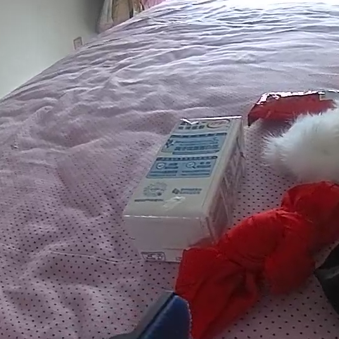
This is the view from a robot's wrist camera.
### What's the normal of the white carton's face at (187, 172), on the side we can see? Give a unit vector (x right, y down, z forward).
x=-0.23, y=-0.83, z=-0.51

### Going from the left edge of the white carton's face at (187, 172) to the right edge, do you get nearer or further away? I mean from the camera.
nearer

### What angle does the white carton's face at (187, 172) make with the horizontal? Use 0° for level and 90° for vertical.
2°

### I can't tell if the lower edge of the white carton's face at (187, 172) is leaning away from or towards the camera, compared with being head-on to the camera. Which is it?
towards

